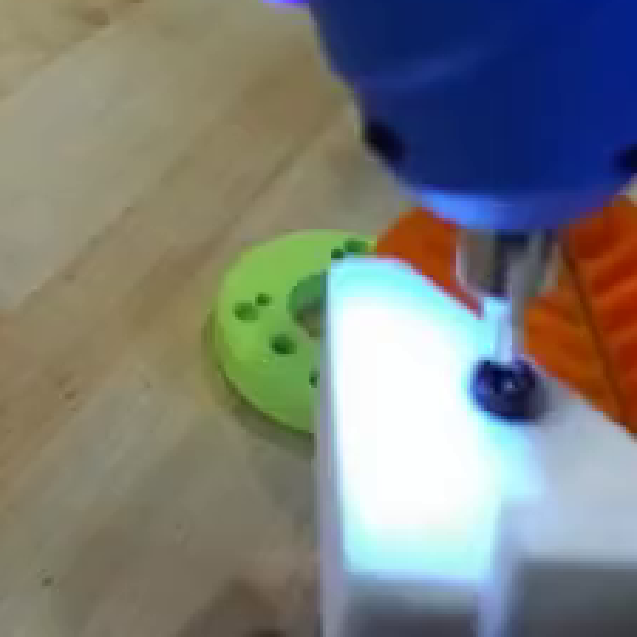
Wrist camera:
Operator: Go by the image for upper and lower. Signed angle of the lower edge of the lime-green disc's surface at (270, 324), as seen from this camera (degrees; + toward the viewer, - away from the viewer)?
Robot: 43
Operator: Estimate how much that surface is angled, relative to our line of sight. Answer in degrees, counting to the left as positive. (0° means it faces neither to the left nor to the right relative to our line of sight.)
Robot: -8
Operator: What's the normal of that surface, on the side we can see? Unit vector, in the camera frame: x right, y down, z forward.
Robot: (0.13, -0.68, -0.72)
